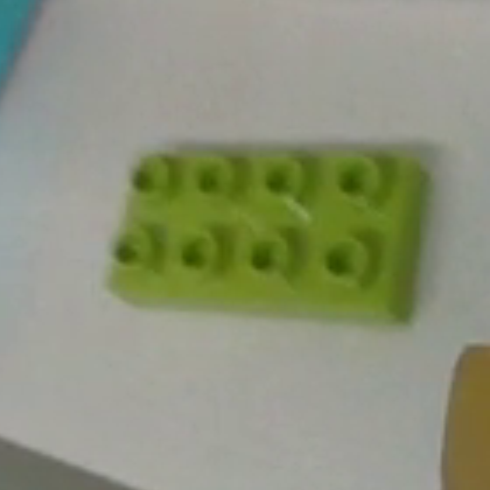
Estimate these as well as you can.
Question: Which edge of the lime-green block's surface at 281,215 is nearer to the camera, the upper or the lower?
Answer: lower

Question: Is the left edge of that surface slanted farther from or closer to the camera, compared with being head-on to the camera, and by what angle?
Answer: 29 degrees farther

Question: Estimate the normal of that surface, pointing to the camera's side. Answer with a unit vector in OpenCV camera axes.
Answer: x=-0.46, y=-0.37, z=-0.80

